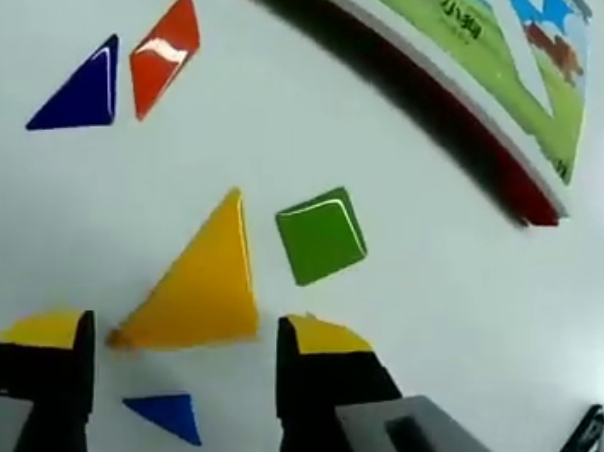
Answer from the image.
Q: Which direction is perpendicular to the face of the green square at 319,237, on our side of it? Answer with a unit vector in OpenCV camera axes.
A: [0.24, 0.03, -0.97]
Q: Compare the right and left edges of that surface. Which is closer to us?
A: left
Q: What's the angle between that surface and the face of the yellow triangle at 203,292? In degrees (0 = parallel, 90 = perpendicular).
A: 0 deg
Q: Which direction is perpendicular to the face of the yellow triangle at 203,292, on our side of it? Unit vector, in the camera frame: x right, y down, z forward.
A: [0.24, 0.03, -0.97]
